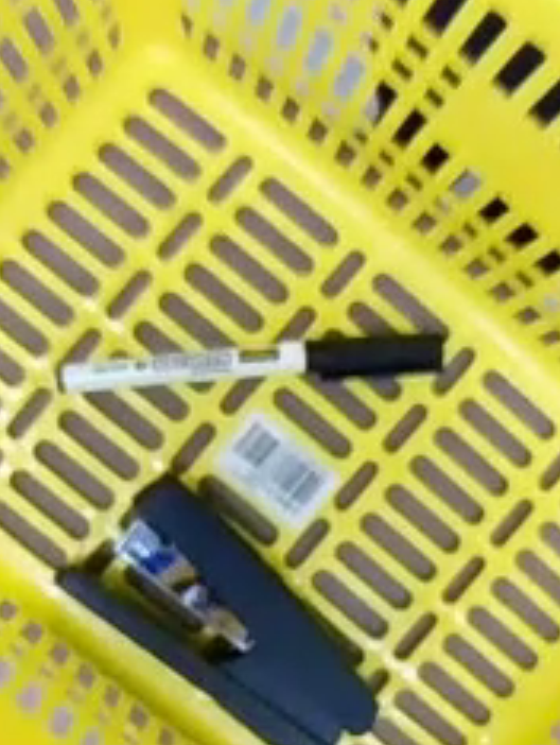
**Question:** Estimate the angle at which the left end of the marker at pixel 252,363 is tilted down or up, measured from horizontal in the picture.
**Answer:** down by 4°

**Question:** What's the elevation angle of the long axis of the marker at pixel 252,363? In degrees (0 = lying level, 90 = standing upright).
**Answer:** 3°

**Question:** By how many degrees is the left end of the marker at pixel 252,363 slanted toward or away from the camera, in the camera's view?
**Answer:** 0°

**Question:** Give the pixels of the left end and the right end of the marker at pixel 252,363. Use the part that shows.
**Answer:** 61,379 and 444,351

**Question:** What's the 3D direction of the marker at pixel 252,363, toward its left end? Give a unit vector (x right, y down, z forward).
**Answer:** (-1.00, 0.07, -0.02)

